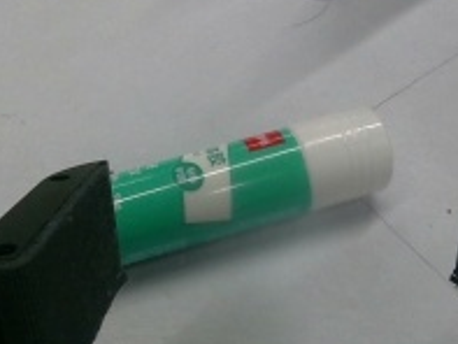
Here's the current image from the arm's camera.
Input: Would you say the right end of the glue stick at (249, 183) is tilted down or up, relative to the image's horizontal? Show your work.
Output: Ends: right (388, 141); left (111, 226)
Result: Up.
